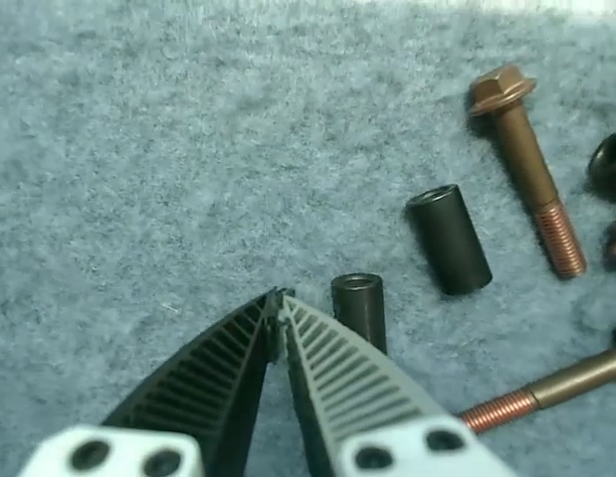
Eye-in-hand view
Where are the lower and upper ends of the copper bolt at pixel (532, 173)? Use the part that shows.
(574, 276) and (490, 71)
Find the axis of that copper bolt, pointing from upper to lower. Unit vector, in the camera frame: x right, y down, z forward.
(0.49, 0.83, 0.28)
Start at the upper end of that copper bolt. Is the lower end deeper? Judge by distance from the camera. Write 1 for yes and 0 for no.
1
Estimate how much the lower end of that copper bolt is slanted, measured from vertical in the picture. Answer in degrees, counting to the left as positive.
-22
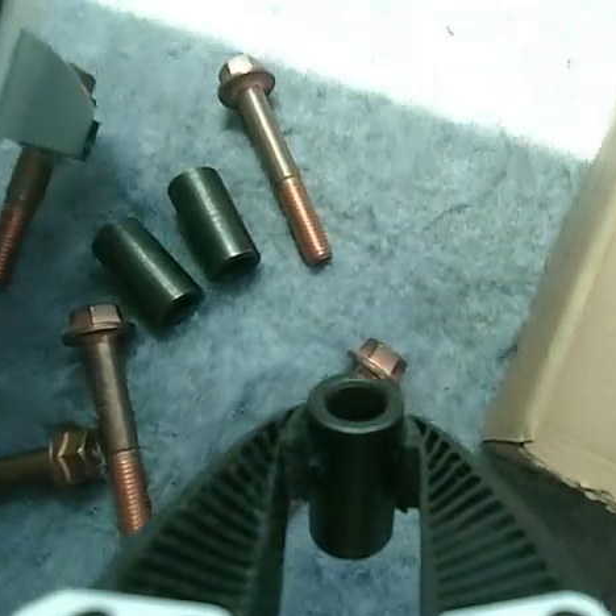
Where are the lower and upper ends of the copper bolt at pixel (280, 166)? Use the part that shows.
(323, 264) and (232, 57)
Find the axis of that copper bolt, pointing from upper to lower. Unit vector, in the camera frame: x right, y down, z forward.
(0.39, 0.90, -0.18)
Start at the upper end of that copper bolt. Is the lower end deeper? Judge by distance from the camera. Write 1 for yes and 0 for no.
0
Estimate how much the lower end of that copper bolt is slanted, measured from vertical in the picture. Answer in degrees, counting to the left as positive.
-24
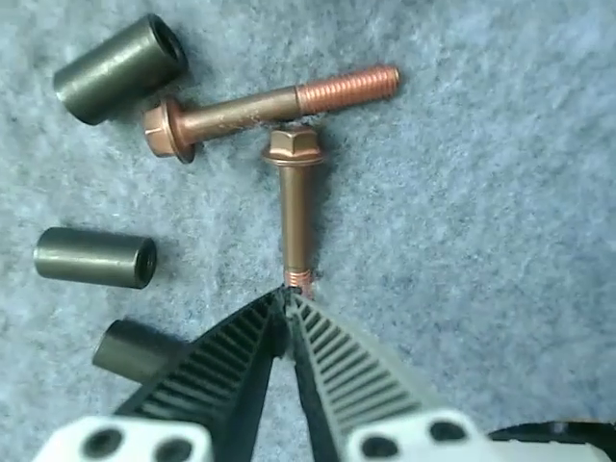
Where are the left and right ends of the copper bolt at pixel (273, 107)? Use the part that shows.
(146, 137) and (398, 76)
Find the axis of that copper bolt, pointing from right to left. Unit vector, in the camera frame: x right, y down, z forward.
(-0.97, 0.22, 0.06)
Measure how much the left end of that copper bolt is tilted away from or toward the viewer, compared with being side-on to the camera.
5° away.
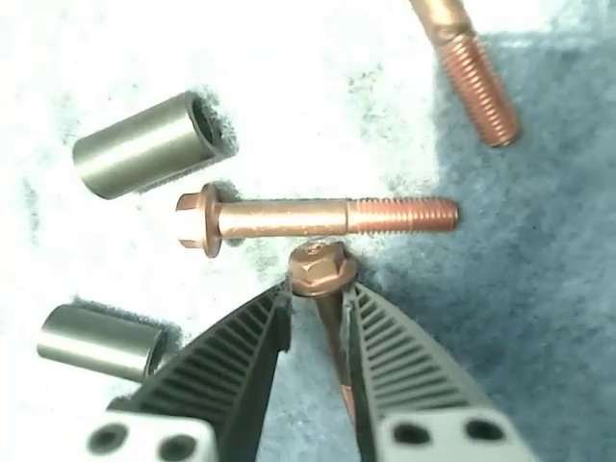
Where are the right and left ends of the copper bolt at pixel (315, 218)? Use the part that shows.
(457, 213) and (175, 223)
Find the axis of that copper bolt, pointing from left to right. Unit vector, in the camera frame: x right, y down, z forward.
(1.00, -0.03, 0.01)
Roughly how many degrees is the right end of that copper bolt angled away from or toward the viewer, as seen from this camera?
2° away.
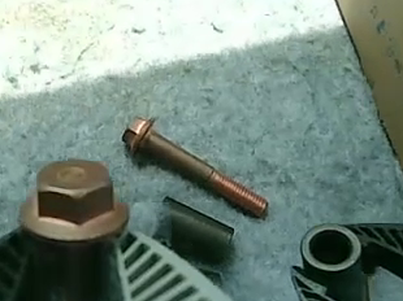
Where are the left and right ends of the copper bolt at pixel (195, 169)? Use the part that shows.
(126, 128) and (267, 212)
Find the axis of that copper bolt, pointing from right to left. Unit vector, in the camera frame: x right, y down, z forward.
(-0.86, -0.51, -0.03)
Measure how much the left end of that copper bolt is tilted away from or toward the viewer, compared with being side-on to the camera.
2° toward.
